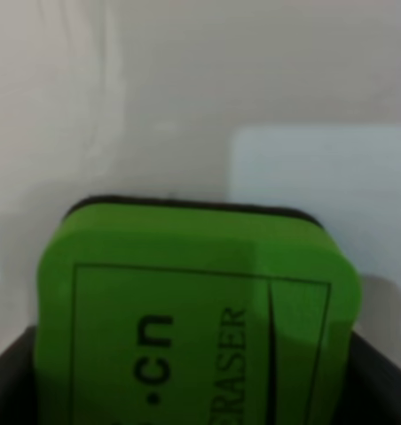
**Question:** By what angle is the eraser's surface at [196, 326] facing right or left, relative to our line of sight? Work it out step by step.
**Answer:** Normal (right, down, forward): (0.05, 0.32, -0.95)
Result: 3 degrees right

